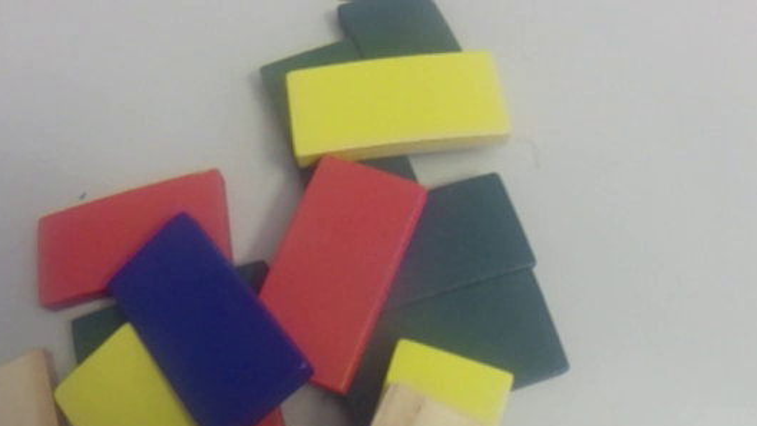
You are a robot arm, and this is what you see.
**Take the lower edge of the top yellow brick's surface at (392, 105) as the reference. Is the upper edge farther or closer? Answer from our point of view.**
Farther

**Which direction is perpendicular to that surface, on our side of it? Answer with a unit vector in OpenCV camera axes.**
x=-0.03, y=-0.36, z=-0.93

